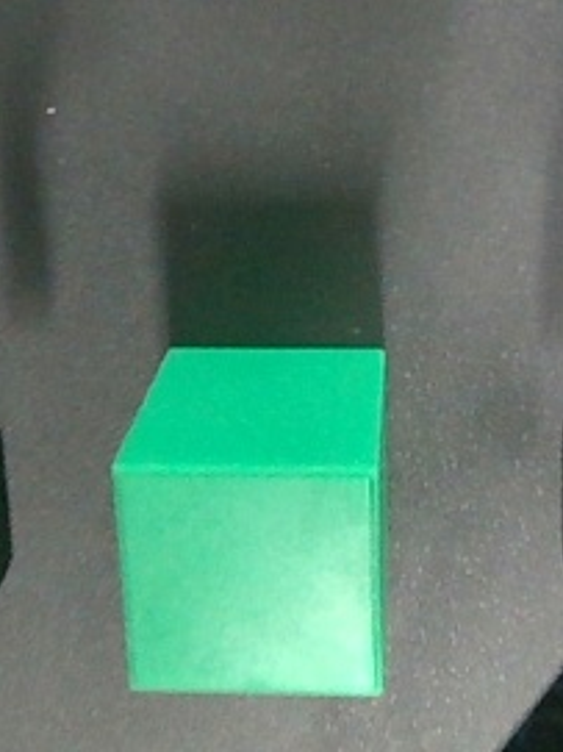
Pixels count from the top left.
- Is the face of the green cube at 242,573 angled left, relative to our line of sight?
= yes
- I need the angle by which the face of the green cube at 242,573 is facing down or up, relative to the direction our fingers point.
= 4 degrees down
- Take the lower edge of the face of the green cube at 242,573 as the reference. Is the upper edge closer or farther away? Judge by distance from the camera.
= closer
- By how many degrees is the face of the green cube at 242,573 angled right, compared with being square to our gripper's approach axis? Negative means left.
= -4
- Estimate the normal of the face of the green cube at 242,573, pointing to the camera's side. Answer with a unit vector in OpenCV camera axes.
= [-0.13, 0.40, -0.91]
